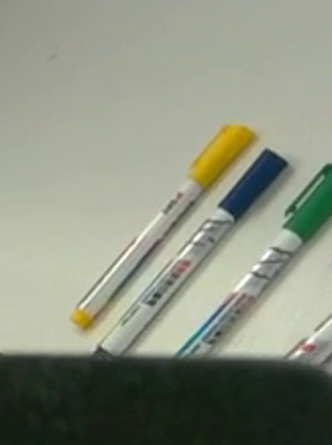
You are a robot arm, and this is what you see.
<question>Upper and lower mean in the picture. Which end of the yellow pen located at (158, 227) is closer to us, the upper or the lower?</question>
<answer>Lower</answer>
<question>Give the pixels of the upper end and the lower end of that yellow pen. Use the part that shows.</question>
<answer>(245, 126) and (75, 324)</answer>
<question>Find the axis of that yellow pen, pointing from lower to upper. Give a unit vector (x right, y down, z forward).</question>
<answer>x=0.61, y=-0.76, z=0.23</answer>
